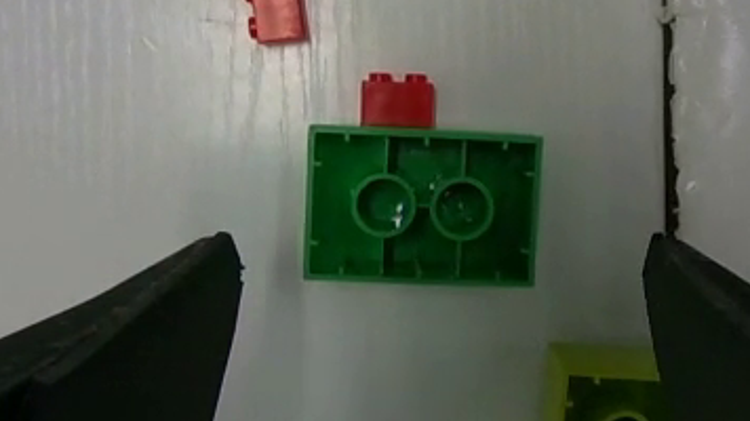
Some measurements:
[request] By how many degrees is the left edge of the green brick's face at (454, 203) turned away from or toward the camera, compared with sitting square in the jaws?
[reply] 7° toward
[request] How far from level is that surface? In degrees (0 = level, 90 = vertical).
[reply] 2°
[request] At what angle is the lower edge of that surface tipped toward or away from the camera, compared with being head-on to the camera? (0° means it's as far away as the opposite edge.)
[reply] 7° away
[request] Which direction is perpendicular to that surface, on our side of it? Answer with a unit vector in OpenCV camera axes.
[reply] (0.00, 0.12, -0.99)
